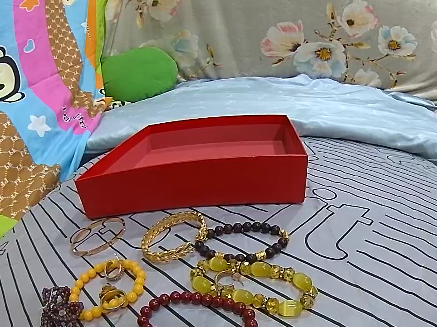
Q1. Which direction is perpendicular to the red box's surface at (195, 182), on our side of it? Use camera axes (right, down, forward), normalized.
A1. (-0.12, 0.37, -0.92)

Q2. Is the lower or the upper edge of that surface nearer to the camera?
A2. the upper edge

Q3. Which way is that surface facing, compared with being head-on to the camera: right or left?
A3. left

